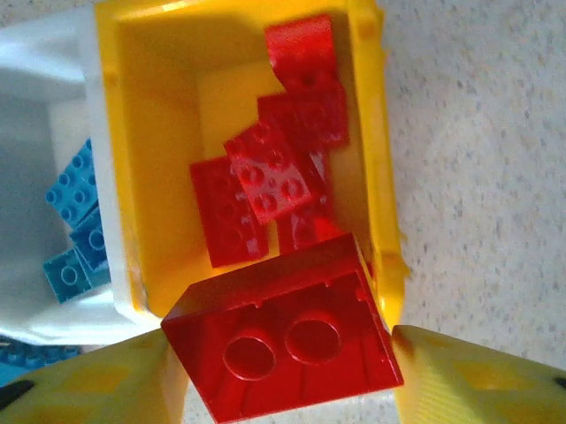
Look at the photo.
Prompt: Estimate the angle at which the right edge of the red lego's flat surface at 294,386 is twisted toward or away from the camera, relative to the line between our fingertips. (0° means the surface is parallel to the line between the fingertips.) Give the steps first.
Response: Normal (right, down, forward): (-0.06, 0.17, -0.98)
Line between the fingertips: (1.00, -0.01, -0.01)
Result: toward by 3 degrees

